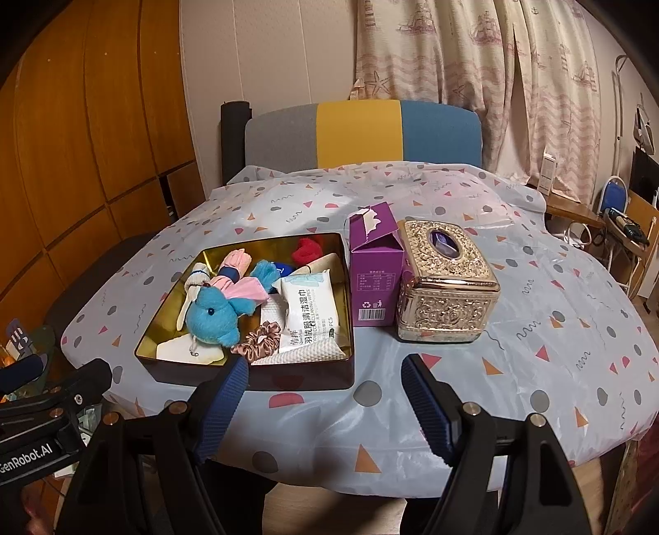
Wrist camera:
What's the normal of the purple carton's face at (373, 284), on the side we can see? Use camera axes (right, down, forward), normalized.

[-0.01, 0.53, -0.85]

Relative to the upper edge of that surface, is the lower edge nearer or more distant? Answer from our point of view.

more distant

